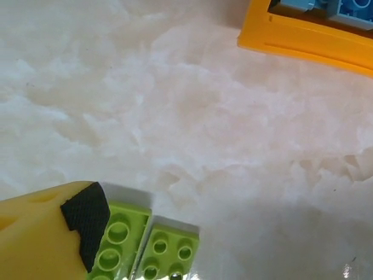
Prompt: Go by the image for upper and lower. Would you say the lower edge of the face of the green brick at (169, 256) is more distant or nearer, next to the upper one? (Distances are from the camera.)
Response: More distant.

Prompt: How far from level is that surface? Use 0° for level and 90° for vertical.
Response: 5 deg.

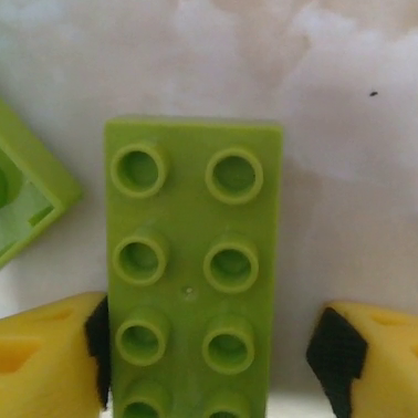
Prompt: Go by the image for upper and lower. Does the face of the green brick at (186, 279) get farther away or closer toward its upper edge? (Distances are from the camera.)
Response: Closer.

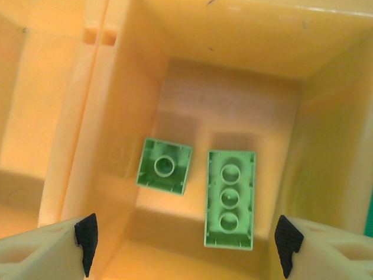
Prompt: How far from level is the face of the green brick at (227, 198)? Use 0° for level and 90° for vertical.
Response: 4 deg.

